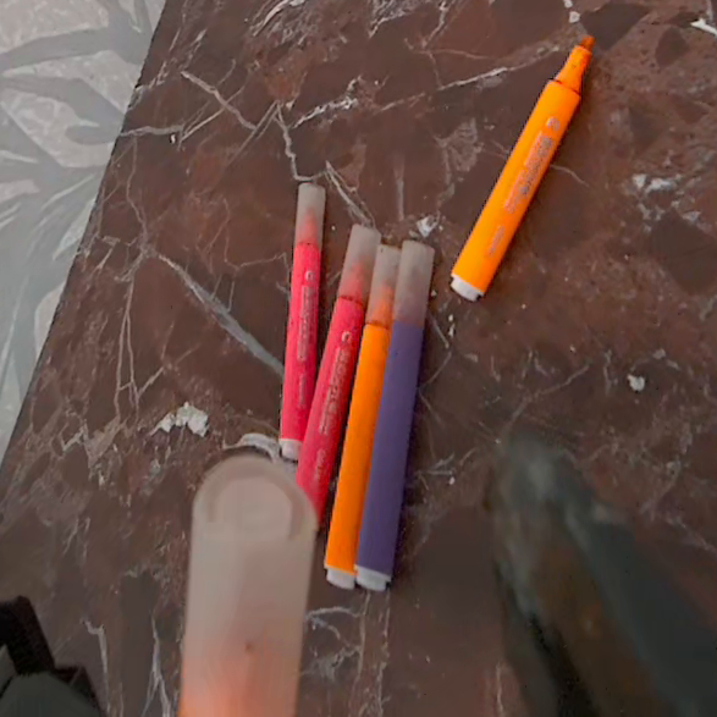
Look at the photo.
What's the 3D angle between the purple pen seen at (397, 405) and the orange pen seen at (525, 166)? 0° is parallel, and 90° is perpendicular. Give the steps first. Ends: upper (420, 243); lower (371, 590)
Axis, lower to upper (right, down, forward): x=0.21, y=-0.96, z=0.19
Other ends: upper (590, 36); lower (460, 295)
Other axis, lower to upper: x=0.52, y=-0.85, z=-0.13
Result: 27°
